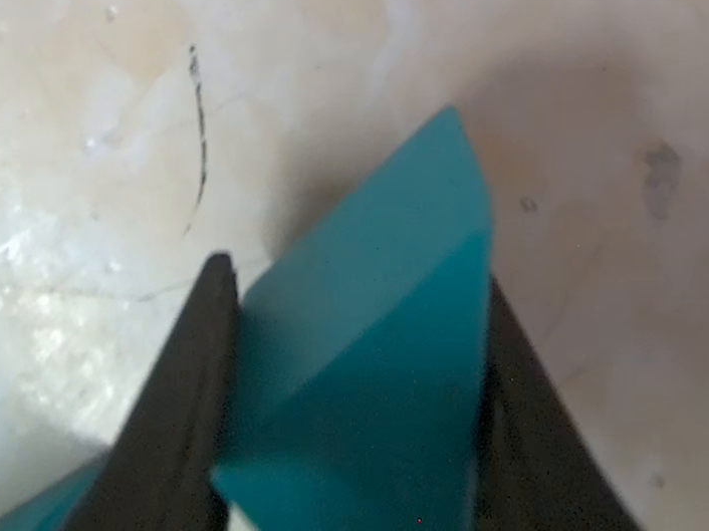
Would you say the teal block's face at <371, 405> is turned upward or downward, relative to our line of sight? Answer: Down.
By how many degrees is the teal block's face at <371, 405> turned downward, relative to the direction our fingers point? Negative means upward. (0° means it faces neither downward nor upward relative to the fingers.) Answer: -24
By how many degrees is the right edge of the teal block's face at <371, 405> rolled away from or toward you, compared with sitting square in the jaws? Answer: 0 degrees.
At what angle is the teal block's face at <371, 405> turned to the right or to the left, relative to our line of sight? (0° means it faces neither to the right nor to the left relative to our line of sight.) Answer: 5 degrees right.
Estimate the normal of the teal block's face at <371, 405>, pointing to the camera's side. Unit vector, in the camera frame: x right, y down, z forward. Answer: [0.05, 0.47, -0.88]
